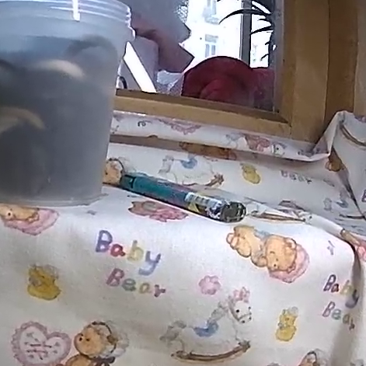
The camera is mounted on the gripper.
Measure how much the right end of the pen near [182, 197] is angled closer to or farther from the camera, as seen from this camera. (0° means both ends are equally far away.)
38 degrees closer
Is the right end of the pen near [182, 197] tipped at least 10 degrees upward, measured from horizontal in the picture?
Nope
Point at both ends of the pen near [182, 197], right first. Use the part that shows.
[245, 219] and [117, 176]
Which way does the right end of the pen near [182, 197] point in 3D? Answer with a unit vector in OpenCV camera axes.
(0.77, 0.22, -0.60)
